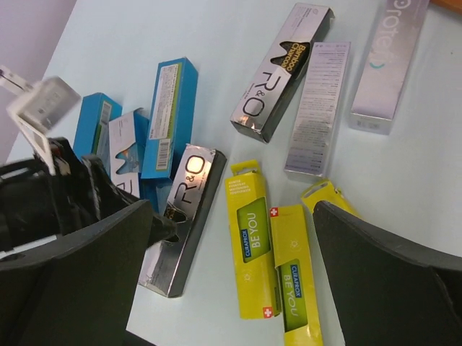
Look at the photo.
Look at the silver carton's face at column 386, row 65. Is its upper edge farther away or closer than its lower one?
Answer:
Farther away.
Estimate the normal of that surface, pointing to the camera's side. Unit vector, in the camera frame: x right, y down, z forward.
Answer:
[-0.37, -0.28, -0.89]
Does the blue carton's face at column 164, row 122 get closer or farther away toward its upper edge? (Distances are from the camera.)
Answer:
Farther away.
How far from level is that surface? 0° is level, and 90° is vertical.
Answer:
2°.
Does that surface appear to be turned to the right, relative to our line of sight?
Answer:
Nope.
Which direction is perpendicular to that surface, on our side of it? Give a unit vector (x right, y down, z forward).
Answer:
[-0.35, -0.27, -0.90]
